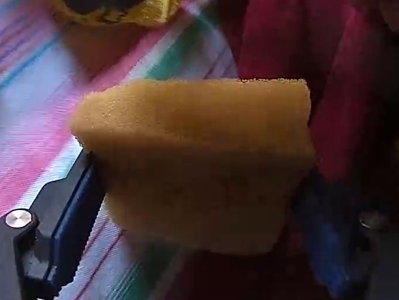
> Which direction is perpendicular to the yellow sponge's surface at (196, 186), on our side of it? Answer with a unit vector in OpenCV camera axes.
x=-0.19, y=0.70, z=-0.69
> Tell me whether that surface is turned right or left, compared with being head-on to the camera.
Left
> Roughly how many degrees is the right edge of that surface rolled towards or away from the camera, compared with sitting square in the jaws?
12° towards the camera
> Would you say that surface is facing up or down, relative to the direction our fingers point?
Down
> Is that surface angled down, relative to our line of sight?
Yes
